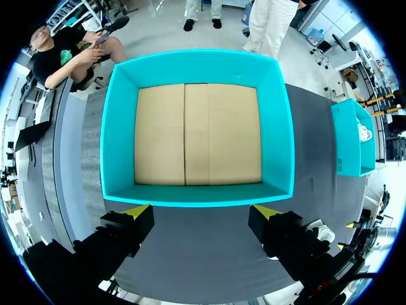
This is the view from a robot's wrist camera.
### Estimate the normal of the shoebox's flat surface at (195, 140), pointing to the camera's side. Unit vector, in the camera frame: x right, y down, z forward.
[0.02, -0.03, -1.00]

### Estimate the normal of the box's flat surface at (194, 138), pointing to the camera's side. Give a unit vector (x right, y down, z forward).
[0.02, -0.03, -1.00]

